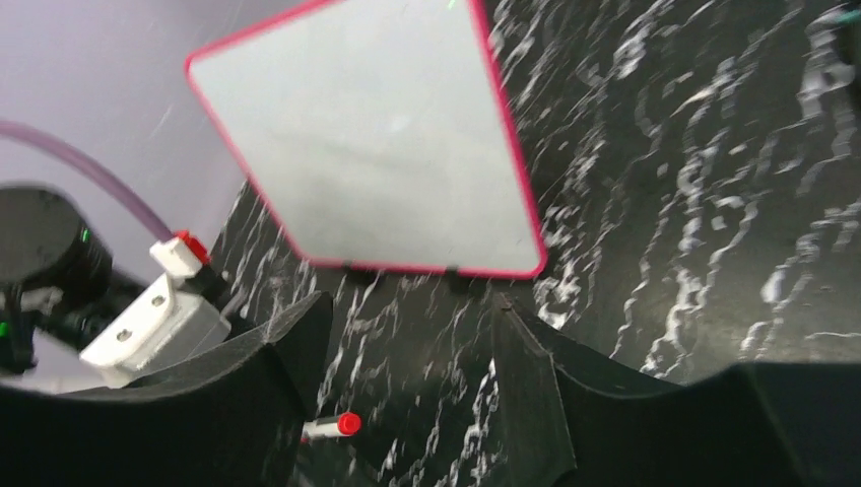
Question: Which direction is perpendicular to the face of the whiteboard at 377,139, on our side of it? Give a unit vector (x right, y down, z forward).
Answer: [-0.45, 0.62, -0.64]

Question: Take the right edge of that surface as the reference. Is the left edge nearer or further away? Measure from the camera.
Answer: further away

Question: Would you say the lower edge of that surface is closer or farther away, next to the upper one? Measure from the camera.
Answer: farther away

